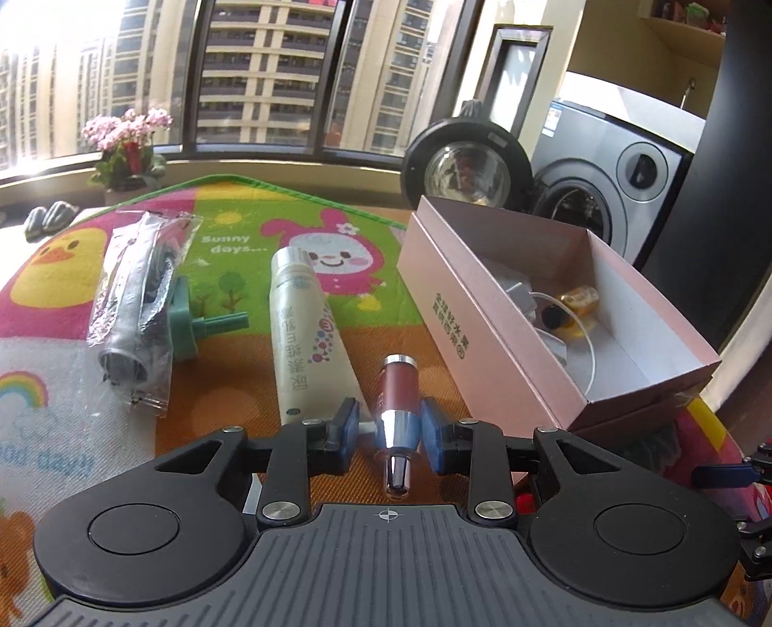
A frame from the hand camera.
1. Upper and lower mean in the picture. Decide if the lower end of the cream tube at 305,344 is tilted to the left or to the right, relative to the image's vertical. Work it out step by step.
Ends: lower 325,442; upper 289,246
Result: Right
